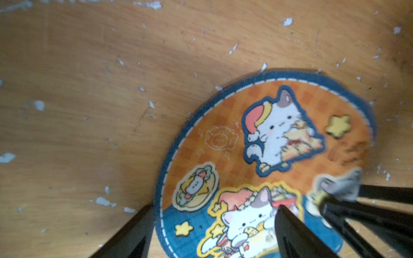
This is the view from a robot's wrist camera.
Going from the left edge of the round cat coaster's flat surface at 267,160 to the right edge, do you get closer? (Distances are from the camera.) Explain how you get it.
Normal (right, down, forward): [0.26, 0.22, -0.94]
Result: No.
